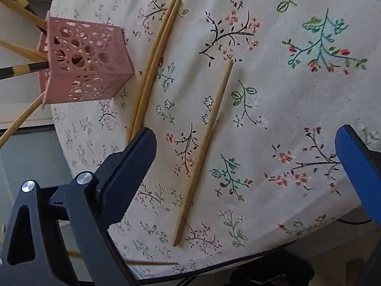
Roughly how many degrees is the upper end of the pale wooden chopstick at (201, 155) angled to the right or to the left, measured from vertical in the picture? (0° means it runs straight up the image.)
to the right by 17°
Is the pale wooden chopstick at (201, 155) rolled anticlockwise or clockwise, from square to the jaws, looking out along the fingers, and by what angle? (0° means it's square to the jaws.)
clockwise by 19°
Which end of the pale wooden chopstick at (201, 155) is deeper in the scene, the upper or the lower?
the lower end
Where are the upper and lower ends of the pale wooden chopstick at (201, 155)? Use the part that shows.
(231, 61) and (174, 246)
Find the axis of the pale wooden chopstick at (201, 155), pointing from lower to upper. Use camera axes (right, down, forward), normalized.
(0.24, -0.83, -0.50)
